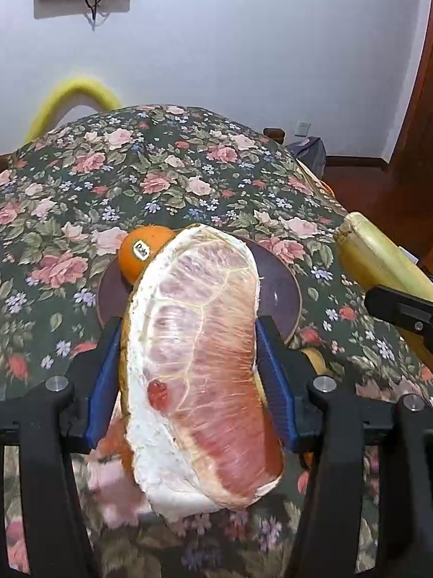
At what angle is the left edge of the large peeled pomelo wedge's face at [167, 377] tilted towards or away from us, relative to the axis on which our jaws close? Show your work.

Normal (right, down, forward): x=0.39, y=-0.46, z=-0.79
Line between the fingertips: x=1.00, y=0.00, z=0.09
Result: Towards by 19°

